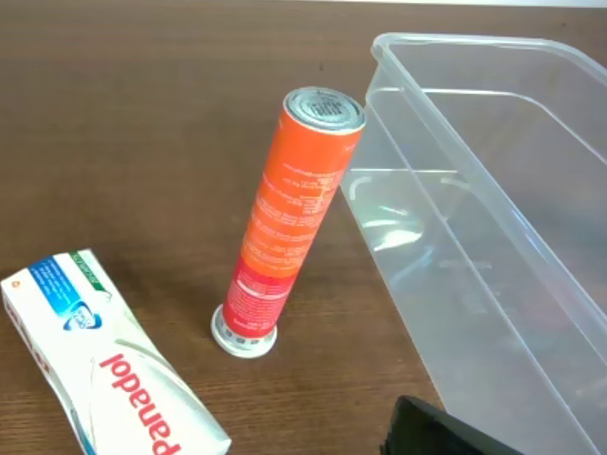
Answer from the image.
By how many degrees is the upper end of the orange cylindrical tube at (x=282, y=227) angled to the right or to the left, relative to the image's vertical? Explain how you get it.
Ends: upper (x=334, y=91); lower (x=233, y=354)
Result: right by 21°

